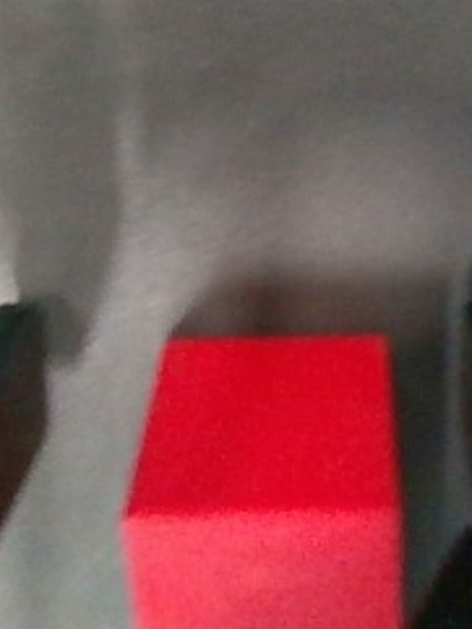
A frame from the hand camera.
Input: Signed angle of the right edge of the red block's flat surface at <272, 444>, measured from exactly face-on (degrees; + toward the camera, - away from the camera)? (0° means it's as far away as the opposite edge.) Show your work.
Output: Normal (right, down, forward): [-0.12, -0.81, -0.57]
Result: 9
